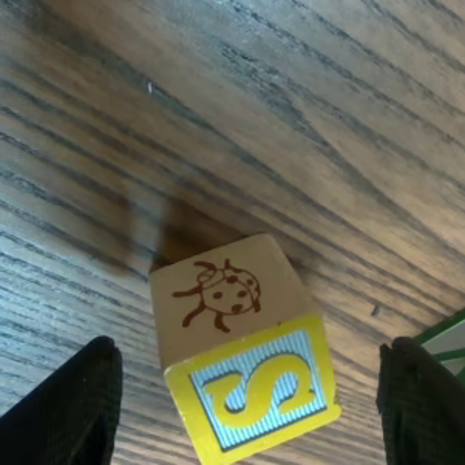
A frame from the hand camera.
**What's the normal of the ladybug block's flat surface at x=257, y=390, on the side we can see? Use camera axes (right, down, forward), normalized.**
x=0.24, y=0.39, z=-0.89

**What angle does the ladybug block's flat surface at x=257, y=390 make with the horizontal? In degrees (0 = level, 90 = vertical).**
4°

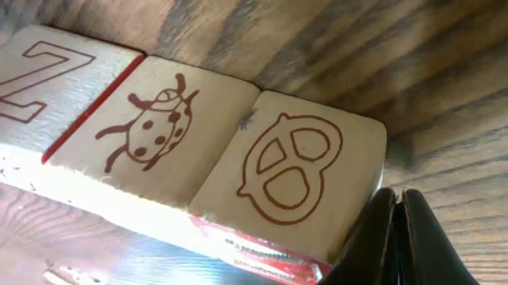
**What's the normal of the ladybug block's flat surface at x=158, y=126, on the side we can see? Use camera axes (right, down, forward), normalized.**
x=-0.21, y=-0.37, z=-0.90

